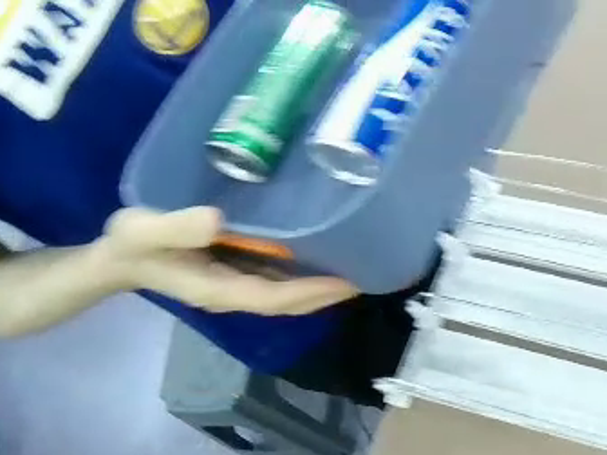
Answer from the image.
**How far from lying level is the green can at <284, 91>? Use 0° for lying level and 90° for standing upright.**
1°.

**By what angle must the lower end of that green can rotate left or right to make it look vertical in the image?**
Turn it 34° right.

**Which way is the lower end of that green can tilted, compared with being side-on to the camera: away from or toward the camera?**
Toward the camera.

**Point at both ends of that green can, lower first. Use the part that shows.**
<231, 178> and <343, 9>

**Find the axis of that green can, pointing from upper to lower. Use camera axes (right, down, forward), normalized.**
x=-0.45, y=0.86, z=-0.24

